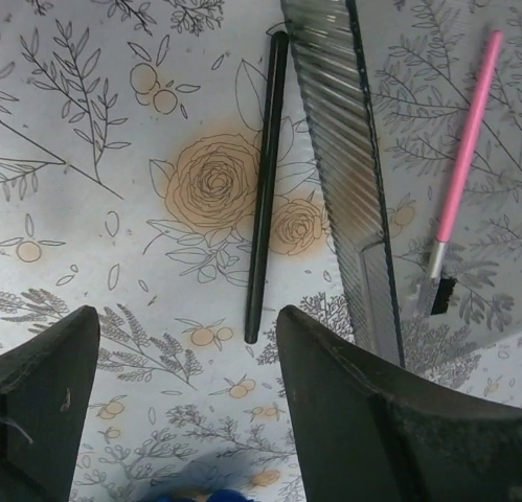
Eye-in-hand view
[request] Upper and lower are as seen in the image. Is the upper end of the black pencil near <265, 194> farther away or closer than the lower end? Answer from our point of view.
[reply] closer
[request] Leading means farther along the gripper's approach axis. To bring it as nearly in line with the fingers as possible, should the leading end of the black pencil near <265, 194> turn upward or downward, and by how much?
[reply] turn it 72° down
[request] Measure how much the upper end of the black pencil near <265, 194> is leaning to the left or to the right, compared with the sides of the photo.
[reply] 5° right
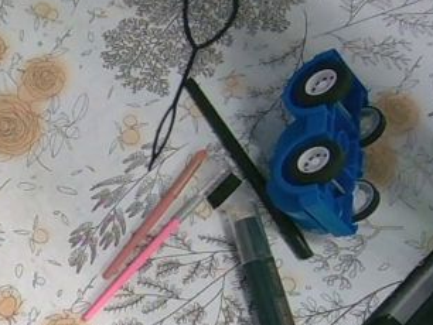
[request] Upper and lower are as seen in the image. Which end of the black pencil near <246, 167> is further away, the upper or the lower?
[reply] upper
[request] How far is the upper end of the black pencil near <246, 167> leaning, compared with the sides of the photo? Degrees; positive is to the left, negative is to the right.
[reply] 34
